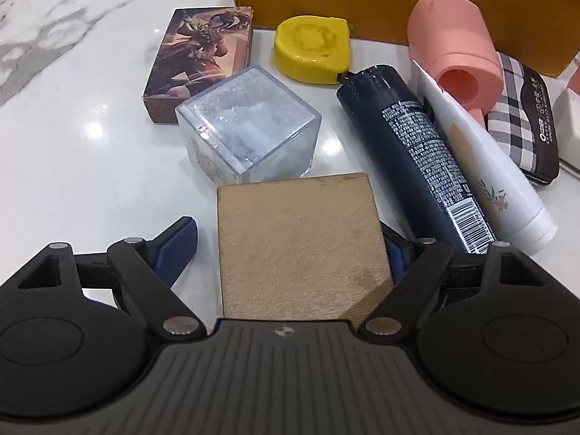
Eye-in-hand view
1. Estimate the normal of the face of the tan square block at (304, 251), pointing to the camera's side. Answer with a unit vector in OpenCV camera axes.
[-0.04, -0.30, -0.95]
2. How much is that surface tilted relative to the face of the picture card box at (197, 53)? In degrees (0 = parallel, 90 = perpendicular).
6°
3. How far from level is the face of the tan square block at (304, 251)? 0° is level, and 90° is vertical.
7°
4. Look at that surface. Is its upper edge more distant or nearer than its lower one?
more distant
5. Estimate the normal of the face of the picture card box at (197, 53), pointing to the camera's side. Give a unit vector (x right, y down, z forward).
[0.05, -0.36, -0.93]
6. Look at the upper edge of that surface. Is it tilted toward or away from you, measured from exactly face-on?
away
